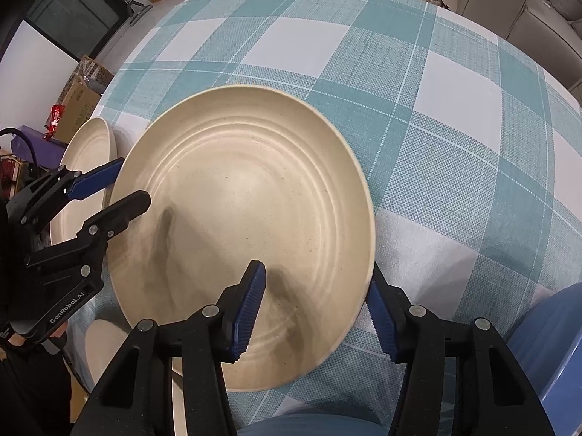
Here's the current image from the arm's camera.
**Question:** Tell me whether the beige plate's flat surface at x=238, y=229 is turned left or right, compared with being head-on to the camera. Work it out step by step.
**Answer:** Normal (right, down, forward): x=-0.25, y=-0.10, z=-0.96
Result: Left.

